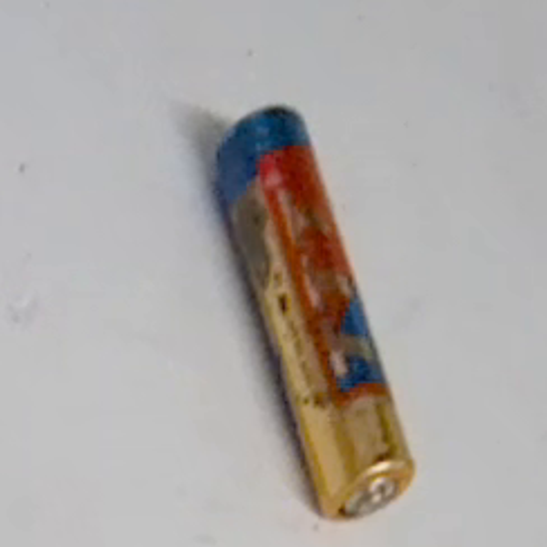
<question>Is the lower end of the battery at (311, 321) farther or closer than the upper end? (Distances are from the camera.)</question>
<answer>closer</answer>
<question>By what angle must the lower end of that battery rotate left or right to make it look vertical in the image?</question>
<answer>turn it 18 deg left</answer>
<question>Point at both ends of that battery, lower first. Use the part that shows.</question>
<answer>(373, 510) and (245, 117)</answer>
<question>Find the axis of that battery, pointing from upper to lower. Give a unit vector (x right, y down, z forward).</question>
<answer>x=0.35, y=0.80, z=-0.48</answer>
